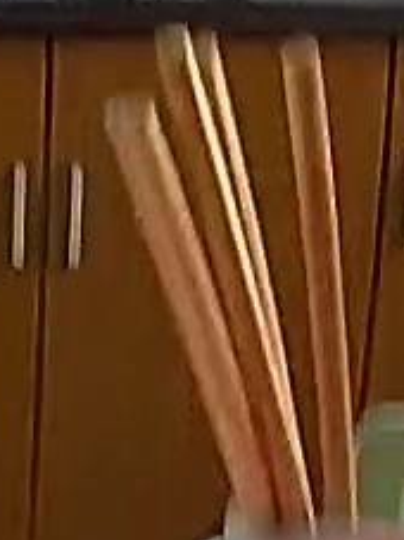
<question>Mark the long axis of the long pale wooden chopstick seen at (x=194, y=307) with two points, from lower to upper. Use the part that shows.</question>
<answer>(x=261, y=520) and (x=123, y=96)</answer>
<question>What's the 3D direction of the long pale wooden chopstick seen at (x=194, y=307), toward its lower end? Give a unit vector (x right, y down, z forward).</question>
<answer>(0.25, 0.77, 0.59)</answer>
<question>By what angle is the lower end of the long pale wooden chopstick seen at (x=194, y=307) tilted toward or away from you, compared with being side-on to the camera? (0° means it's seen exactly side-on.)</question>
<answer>38 degrees away</answer>
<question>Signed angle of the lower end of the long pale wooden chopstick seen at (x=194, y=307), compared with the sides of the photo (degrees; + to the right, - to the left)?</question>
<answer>18</answer>
